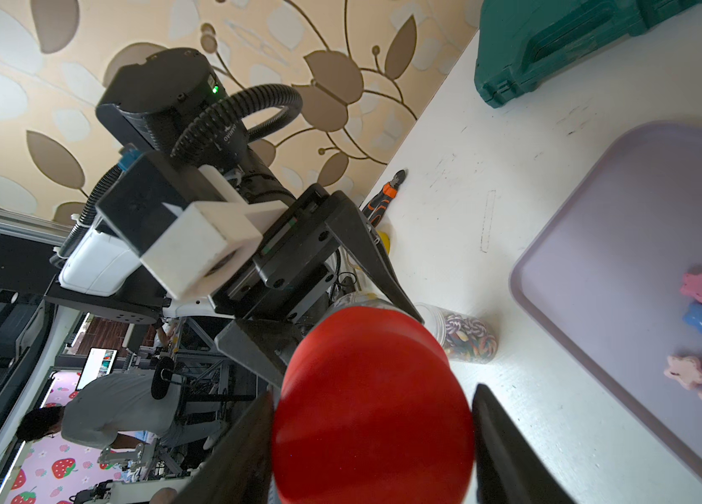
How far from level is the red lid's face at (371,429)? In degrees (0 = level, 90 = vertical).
53°
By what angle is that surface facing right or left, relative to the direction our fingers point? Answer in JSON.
{"direction": "left", "degrees": 3}
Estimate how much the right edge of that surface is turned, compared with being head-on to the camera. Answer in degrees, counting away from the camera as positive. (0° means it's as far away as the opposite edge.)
-1
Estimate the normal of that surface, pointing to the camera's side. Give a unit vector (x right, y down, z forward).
(-0.08, -0.18, -0.98)
